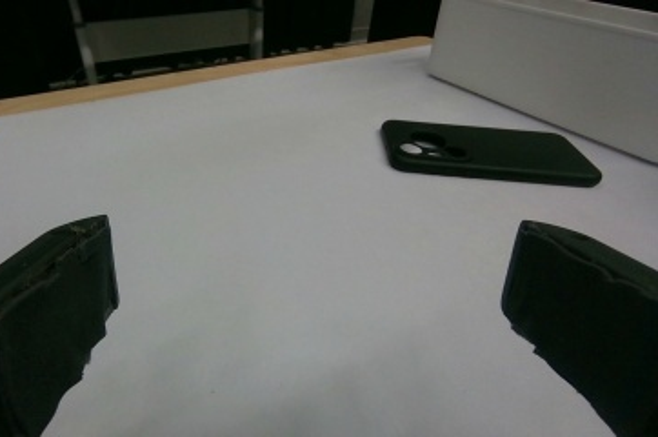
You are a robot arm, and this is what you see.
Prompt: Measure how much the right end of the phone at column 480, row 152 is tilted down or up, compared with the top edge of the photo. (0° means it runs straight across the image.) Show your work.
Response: Ends: right column 605, row 165; left column 379, row 142
Result: down by 6°

